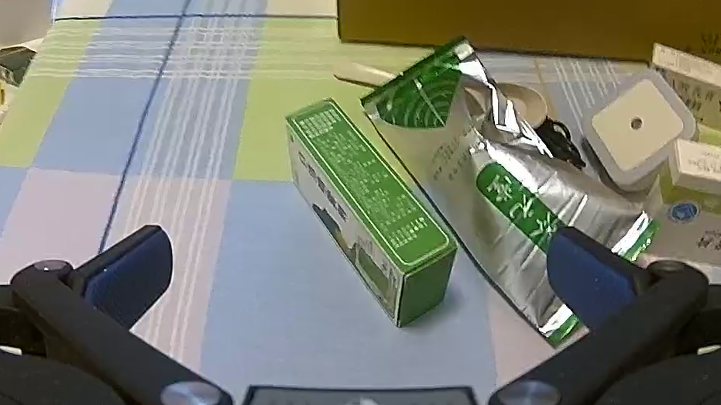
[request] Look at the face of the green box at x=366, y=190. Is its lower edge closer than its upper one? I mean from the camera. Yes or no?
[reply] yes
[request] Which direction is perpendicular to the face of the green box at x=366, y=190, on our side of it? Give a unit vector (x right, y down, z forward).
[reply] [0.00, -0.59, -0.81]
